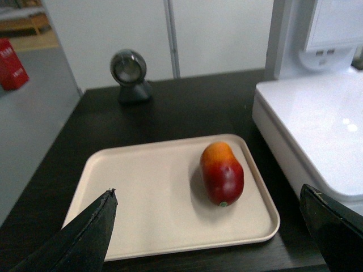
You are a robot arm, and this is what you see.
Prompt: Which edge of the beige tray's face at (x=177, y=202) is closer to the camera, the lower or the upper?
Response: lower

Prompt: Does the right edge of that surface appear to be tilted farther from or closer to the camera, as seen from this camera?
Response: closer

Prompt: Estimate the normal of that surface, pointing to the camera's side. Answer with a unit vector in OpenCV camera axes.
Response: [-0.12, -0.79, -0.61]

